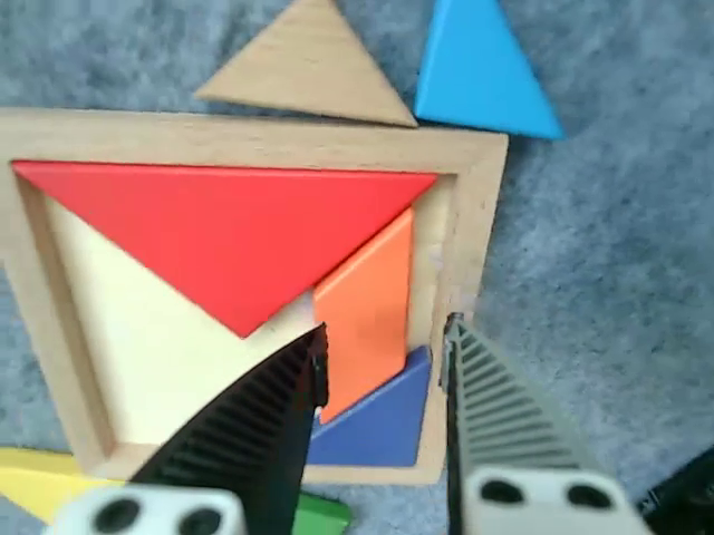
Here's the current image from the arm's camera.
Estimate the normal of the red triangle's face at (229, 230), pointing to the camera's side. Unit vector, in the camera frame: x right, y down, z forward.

[0.02, 0.53, -0.85]

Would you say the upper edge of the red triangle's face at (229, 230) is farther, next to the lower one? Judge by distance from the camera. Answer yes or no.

No.

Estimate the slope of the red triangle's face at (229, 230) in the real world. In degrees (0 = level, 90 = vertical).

2°.

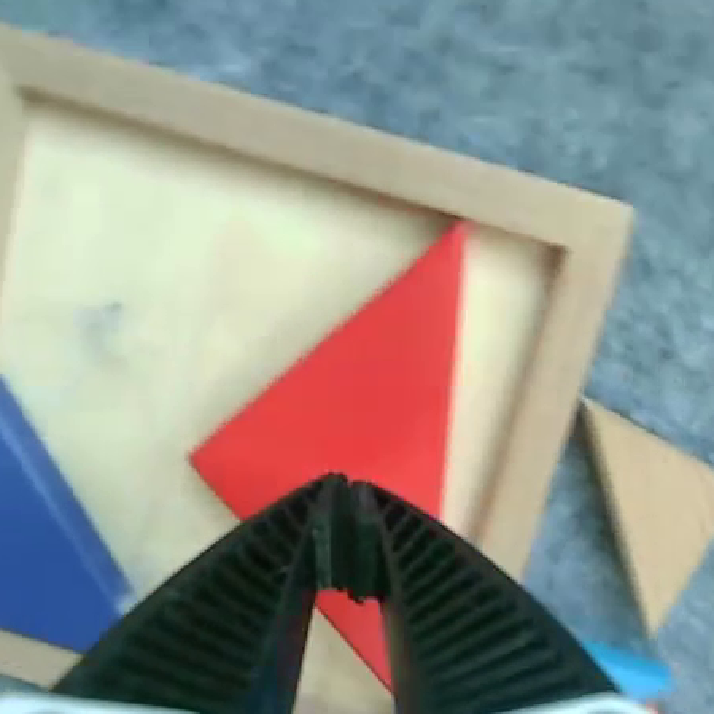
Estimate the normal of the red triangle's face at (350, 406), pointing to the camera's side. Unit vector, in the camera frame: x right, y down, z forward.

[-0.11, 0.14, -0.98]

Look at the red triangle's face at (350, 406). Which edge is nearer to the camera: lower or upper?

Upper.

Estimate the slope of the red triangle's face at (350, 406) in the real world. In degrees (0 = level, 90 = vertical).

2°.

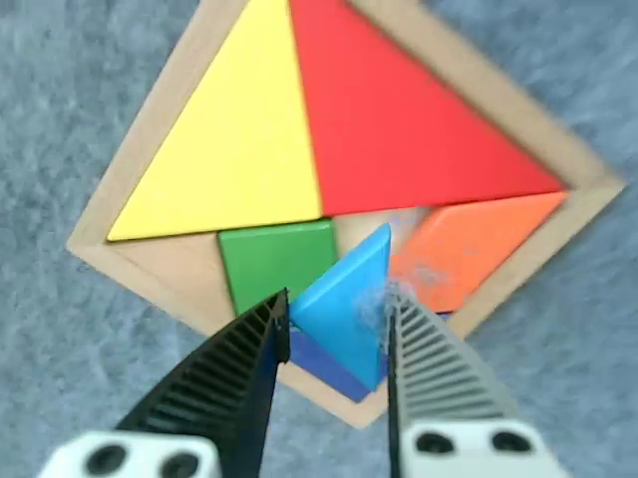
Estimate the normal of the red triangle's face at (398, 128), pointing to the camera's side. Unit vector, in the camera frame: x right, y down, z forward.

[-0.06, 0.36, -0.93]

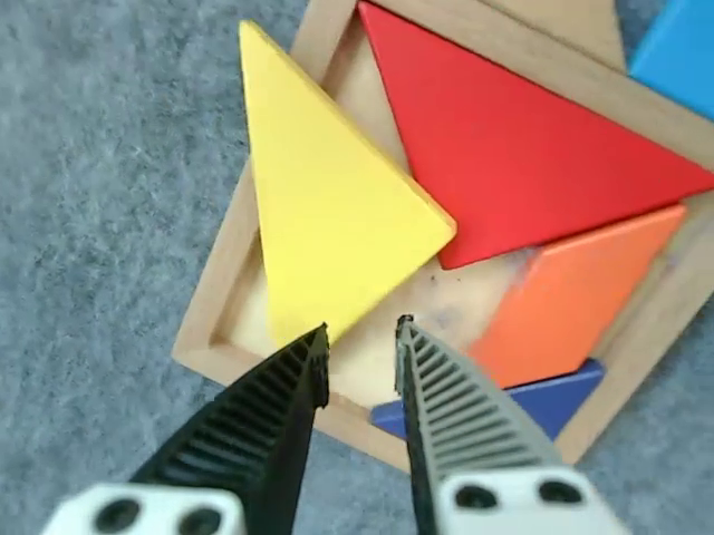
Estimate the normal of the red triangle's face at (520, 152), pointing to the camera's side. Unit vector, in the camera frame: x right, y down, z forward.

[-0.13, 0.28, -0.95]

